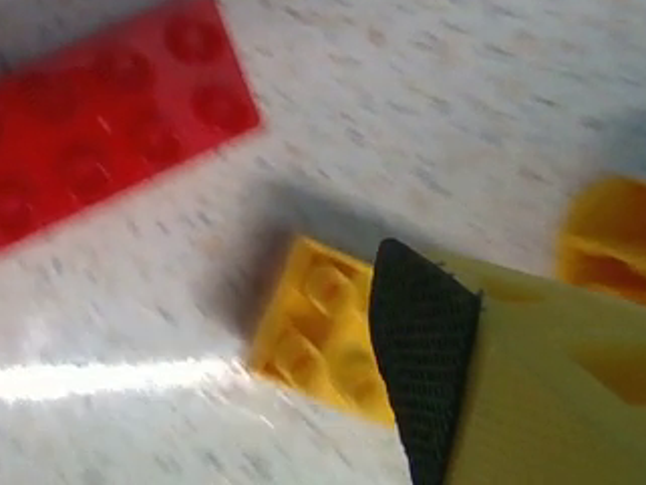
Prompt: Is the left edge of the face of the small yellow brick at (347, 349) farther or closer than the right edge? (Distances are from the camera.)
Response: Closer.

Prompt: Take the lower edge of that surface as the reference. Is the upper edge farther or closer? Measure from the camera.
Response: Closer.

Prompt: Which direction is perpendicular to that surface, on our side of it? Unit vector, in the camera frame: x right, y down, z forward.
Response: (0.39, 0.18, -0.90)

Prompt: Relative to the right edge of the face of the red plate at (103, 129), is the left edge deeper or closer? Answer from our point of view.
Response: Closer.

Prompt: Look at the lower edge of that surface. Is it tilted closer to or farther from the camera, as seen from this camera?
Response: Farther.

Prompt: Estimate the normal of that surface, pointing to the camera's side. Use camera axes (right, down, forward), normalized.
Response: (0.49, 0.33, -0.80)

